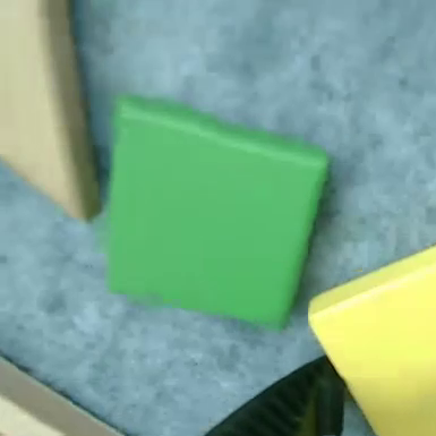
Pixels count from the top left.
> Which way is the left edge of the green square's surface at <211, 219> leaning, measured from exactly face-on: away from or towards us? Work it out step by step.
Normal (right, down, forward): [-0.21, 0.41, -0.89]
Result: away from us
